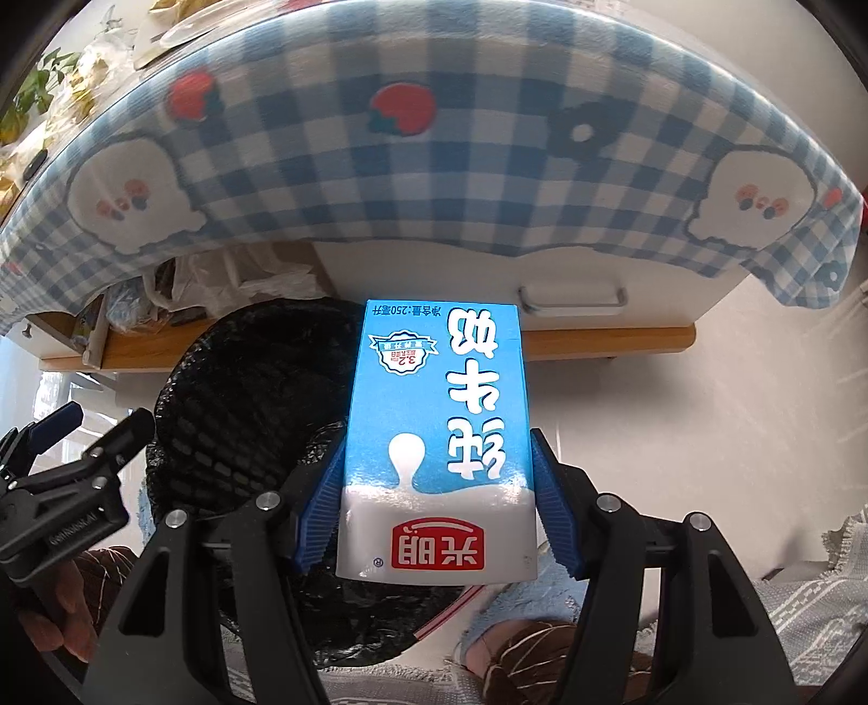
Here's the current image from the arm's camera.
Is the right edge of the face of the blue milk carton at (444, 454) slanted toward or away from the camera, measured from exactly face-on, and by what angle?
Away by 3°.
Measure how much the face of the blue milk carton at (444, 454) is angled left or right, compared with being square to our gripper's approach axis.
Right by 3°.
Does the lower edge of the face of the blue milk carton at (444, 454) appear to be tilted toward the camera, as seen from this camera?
Yes.
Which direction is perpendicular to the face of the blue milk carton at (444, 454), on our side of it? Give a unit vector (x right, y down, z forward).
x=0.02, y=-0.51, z=-0.86
